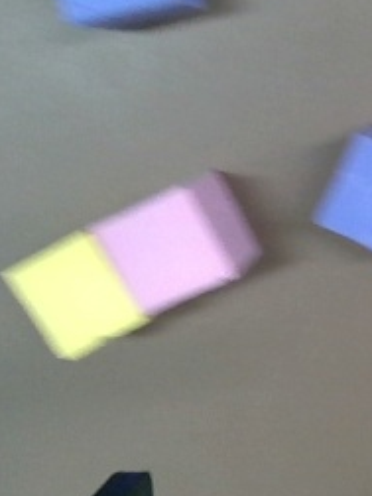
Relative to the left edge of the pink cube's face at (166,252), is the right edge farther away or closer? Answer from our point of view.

Closer.

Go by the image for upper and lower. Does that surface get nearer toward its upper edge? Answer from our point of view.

Yes.

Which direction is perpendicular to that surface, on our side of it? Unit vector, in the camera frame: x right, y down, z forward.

x=-0.30, y=0.24, z=-0.92

